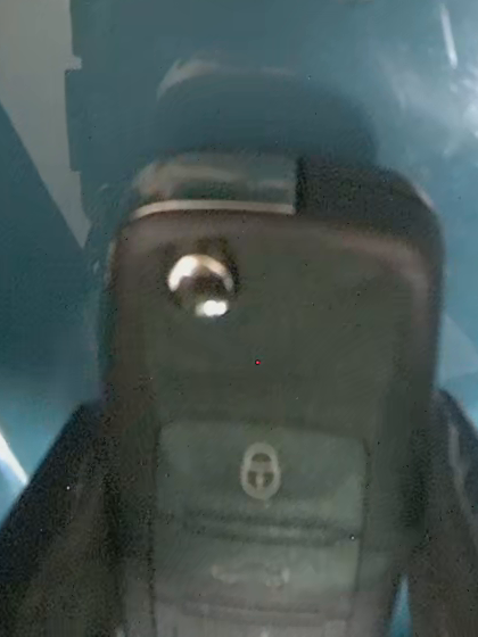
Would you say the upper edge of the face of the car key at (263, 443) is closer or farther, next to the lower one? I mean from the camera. Closer
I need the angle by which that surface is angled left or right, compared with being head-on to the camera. Left by 2 degrees
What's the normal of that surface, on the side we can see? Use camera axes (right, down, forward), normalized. (-0.06, 0.56, -0.83)
